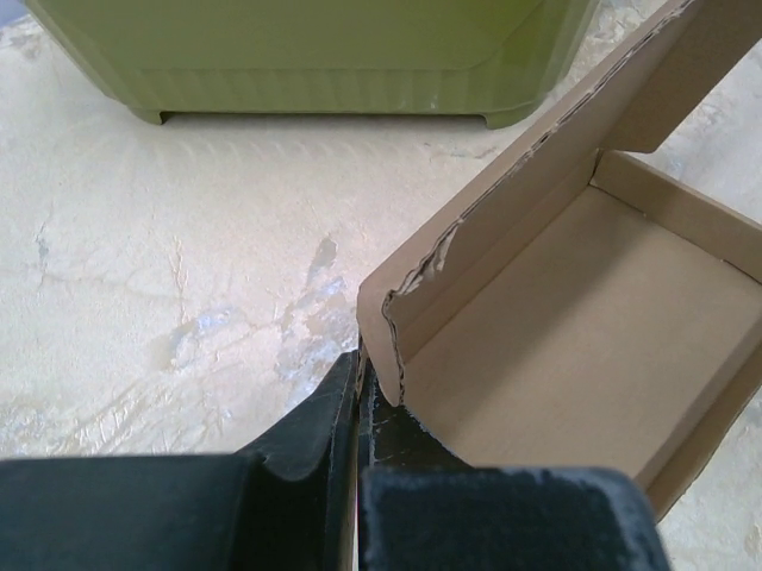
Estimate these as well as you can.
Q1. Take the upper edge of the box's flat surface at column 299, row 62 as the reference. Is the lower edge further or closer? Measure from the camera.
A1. further

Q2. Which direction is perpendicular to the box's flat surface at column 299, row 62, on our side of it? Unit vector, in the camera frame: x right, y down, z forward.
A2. x=-0.07, y=0.95, z=-0.30

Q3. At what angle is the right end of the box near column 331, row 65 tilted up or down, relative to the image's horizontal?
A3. 0°

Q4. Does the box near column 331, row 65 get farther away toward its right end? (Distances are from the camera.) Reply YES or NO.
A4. NO

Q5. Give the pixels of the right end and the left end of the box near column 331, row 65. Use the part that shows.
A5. column 586, row 68 and column 45, row 64

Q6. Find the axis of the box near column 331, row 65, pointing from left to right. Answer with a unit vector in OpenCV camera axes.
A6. x=1.00, y=0.04, z=-0.08

